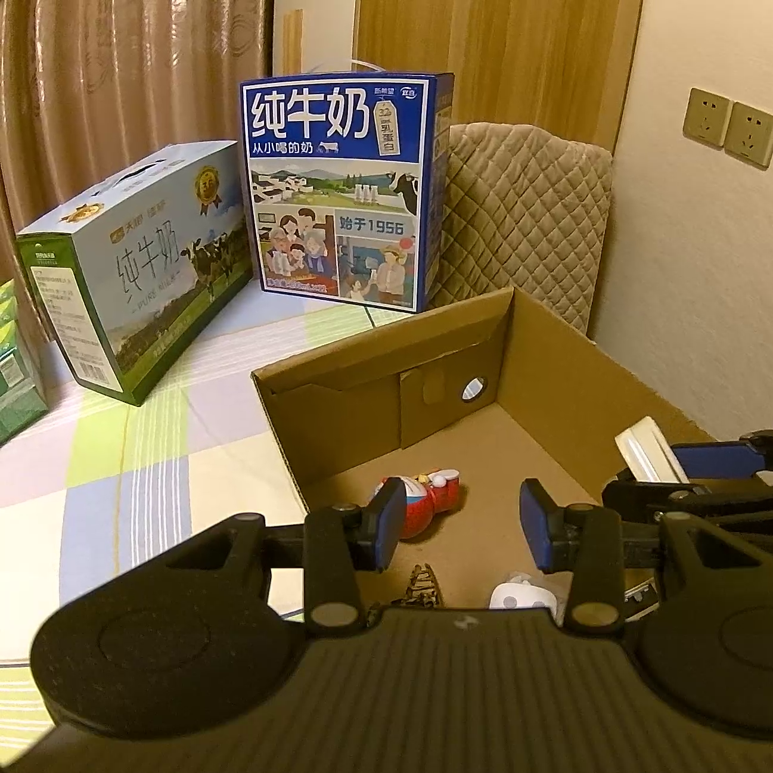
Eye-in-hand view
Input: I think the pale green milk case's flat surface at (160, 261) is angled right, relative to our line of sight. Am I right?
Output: yes
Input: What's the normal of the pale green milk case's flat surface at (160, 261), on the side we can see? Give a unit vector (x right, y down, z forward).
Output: x=0.96, y=0.18, z=-0.23
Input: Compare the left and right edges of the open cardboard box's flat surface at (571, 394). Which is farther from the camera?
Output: left
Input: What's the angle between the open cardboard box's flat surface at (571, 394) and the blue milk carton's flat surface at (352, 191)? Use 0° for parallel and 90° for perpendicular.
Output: 45 deg
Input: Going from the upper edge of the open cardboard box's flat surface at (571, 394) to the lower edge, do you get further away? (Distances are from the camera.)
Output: yes
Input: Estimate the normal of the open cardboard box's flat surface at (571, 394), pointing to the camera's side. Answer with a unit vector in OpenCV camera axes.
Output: x=-0.88, y=0.36, z=-0.31
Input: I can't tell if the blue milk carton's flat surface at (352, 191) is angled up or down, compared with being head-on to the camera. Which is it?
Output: down
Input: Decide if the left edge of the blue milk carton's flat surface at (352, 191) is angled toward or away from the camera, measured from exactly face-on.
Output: away
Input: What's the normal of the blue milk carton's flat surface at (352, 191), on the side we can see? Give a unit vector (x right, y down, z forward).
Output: x=-0.29, y=0.66, z=-0.69
